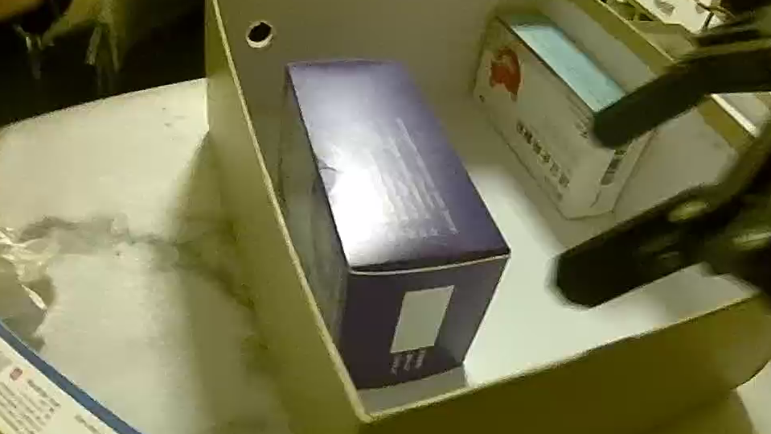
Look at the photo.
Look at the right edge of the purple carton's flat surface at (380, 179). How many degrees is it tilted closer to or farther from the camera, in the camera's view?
farther from the camera by 11 degrees
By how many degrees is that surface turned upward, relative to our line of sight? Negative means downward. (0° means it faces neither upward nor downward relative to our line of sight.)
49
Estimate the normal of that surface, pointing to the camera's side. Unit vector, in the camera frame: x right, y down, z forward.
x=0.12, y=-0.71, z=-0.69
